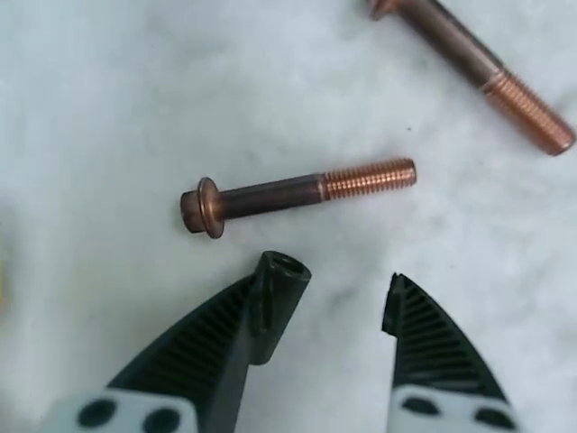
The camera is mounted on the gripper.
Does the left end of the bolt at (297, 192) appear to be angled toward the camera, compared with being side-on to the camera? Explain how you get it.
Ends: left (181, 214); right (415, 170)
Axis, right to left (right, down, forward): (-0.96, 0.17, 0.20)
Result: No.

